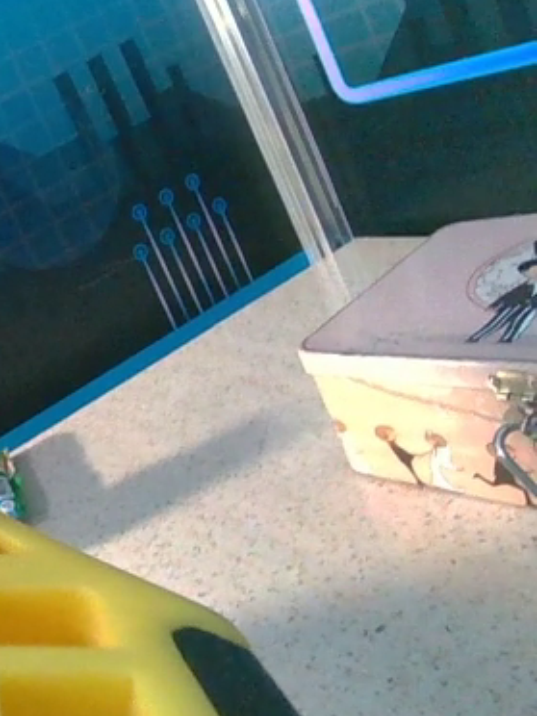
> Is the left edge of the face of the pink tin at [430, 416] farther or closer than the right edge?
farther
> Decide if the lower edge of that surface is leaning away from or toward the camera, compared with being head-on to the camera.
away
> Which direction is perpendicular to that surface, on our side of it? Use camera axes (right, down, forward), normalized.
[-0.59, 0.52, -0.62]
